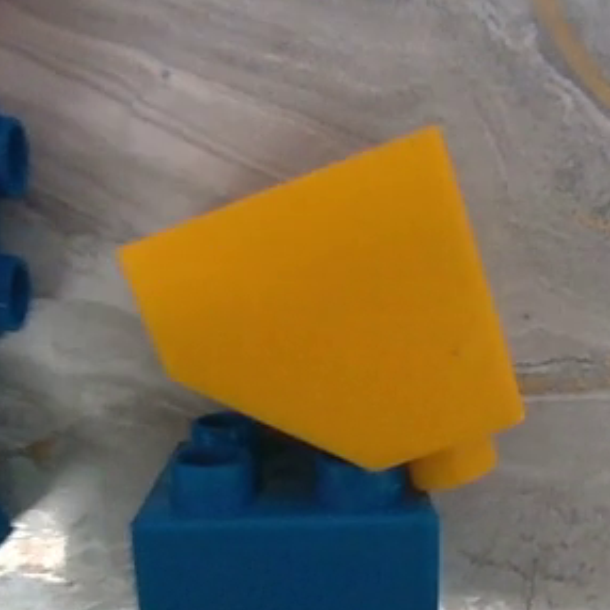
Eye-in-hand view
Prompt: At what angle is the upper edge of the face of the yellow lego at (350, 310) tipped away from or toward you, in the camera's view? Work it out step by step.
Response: Normal (right, down, forward): (-0.03, 0.14, -0.99)
Result: 8 degrees toward

